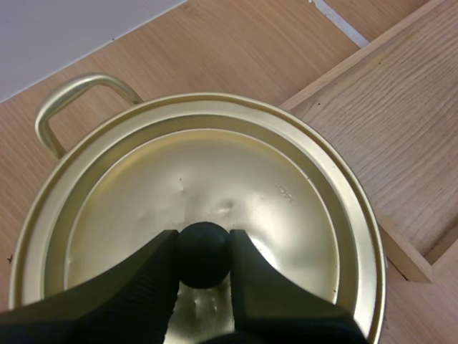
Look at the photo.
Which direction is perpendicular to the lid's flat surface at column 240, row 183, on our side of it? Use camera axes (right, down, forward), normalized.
x=0.05, y=-0.29, z=-0.96
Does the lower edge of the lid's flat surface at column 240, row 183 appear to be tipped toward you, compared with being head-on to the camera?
Yes.
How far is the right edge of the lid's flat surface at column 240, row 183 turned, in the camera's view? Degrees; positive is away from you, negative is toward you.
5
